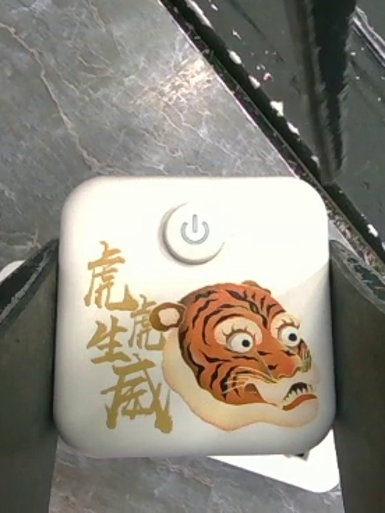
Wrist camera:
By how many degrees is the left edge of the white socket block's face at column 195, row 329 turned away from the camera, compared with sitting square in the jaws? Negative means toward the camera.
-2
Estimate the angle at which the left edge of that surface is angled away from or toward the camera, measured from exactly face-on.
1° toward.
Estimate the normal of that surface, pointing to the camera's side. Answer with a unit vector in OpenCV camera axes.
[0.01, -0.11, -0.99]
